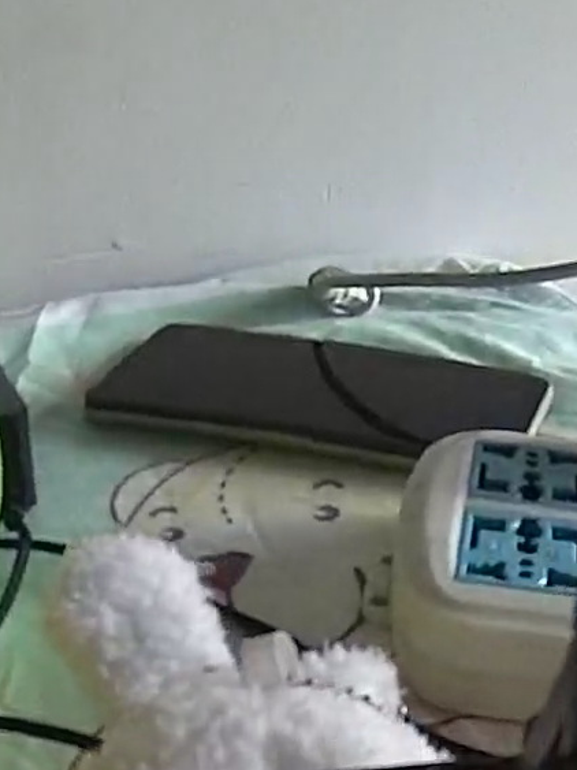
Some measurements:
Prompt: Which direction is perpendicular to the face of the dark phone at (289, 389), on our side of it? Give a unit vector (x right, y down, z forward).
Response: [-0.01, -0.88, -0.47]

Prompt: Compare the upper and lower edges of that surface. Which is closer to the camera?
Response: lower

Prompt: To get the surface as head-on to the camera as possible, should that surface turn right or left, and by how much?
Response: turn it 1° right

